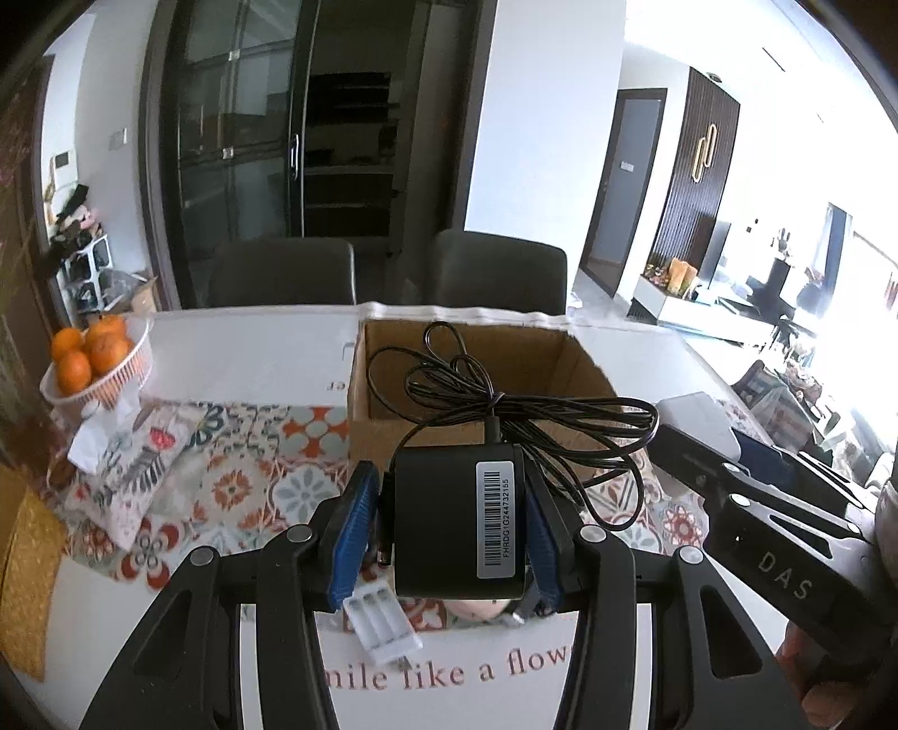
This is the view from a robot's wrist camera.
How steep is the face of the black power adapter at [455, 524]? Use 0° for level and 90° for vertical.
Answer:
32°.
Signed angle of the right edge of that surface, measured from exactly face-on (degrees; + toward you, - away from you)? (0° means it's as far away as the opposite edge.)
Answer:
2
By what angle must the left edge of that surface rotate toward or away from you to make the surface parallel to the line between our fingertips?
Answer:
Turn it toward me by 5°.
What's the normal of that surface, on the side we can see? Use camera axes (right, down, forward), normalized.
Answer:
x=-0.05, y=-0.39, z=-0.92
